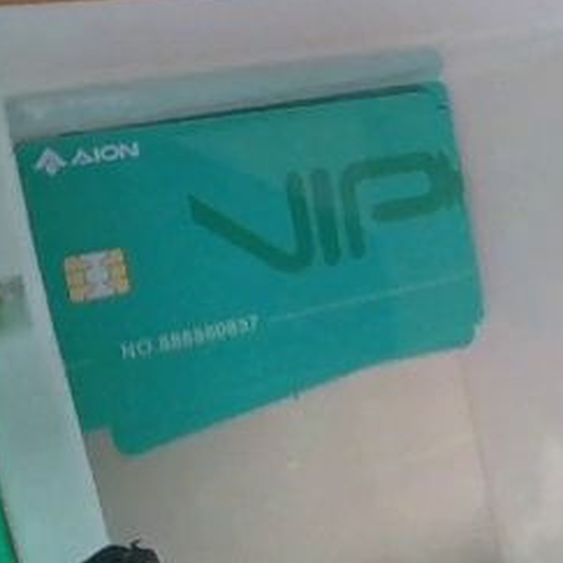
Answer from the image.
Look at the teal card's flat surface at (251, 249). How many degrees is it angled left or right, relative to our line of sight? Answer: Right by 17 degrees.
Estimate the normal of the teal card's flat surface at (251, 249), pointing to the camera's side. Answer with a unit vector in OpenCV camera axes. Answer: [0.33, 0.03, -0.94]
